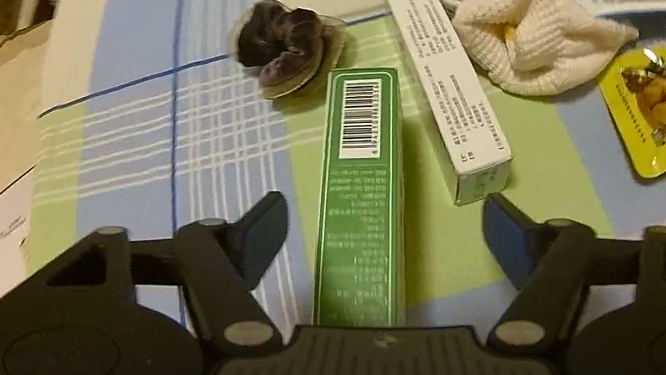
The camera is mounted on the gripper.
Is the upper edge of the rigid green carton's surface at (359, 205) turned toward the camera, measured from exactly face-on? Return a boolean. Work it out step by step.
Normal (right, down, forward): x=-0.19, y=-0.34, z=-0.92
Result: False
